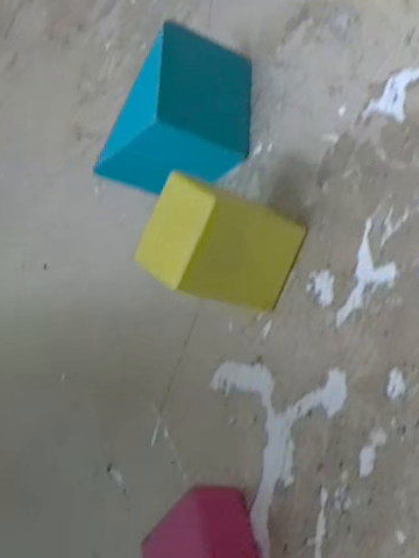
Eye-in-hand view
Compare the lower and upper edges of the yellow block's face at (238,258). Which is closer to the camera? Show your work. Normal (right, down, forward): [0.37, 0.33, -0.87]
Result: upper
